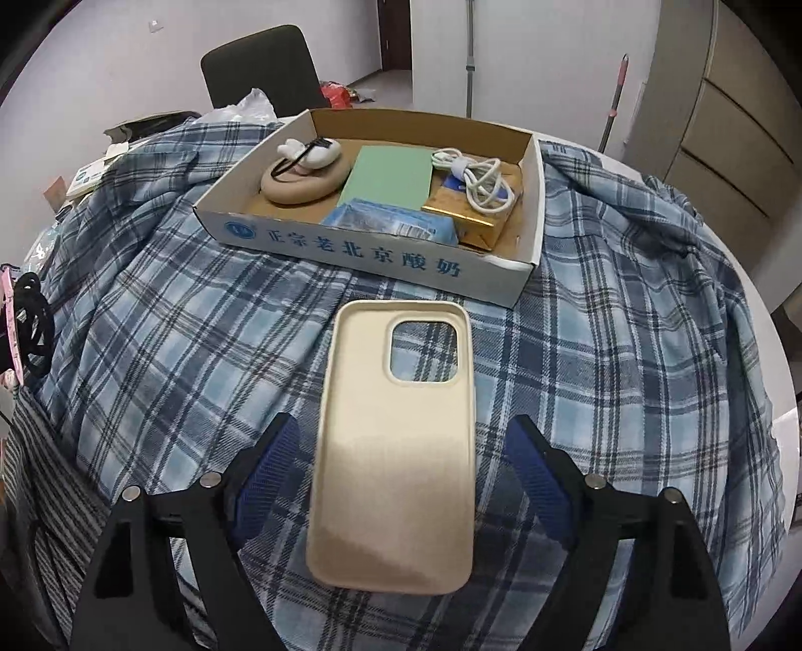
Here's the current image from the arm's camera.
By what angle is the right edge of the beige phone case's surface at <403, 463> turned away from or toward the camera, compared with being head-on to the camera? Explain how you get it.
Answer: Normal (right, down, forward): (-0.02, -0.53, -0.85)
Result: Toward the camera by 1 deg.
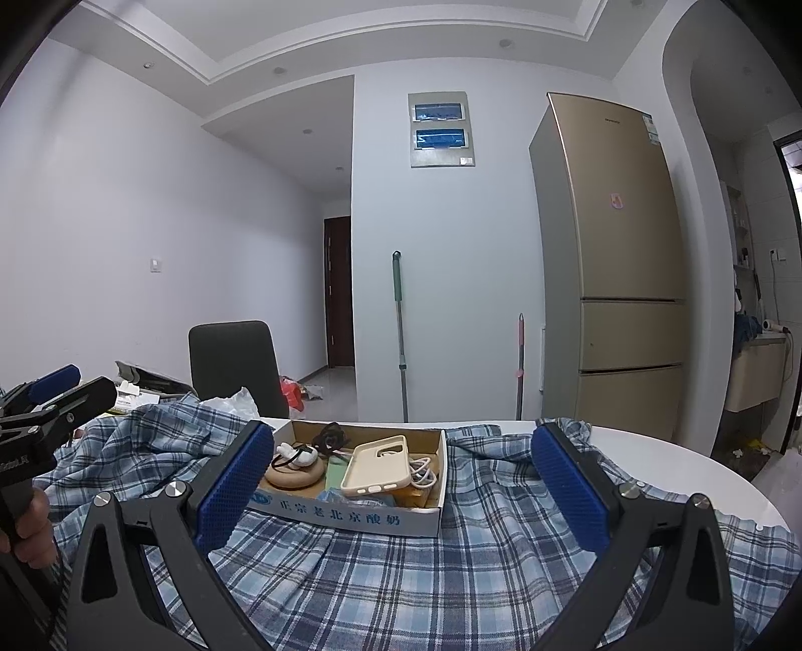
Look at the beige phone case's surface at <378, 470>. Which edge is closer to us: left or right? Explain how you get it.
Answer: Normal (right, down, forward): (-0.20, -0.98, 0.09)
Result: The right edge.
